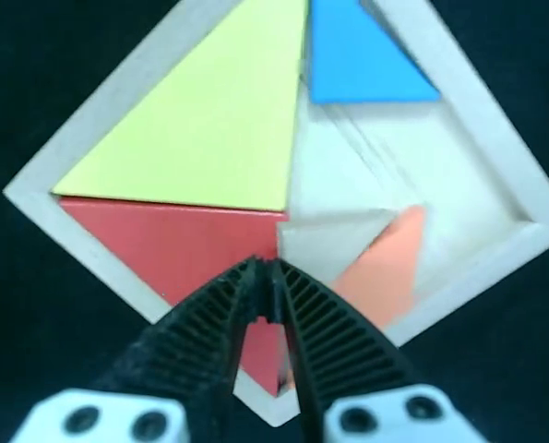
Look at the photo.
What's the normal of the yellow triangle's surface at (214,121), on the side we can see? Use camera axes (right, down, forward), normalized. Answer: x=-0.03, y=0.31, z=-0.95
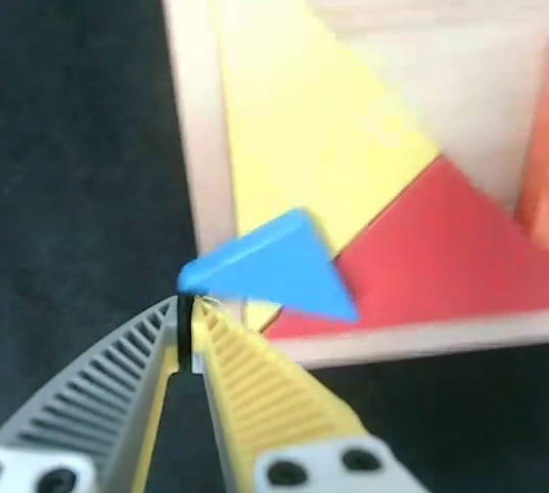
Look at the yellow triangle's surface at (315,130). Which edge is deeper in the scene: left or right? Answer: Right
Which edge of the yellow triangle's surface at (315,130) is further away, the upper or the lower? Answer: Lower
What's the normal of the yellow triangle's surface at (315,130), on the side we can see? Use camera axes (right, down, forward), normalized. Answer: x=0.10, y=0.43, z=-0.90
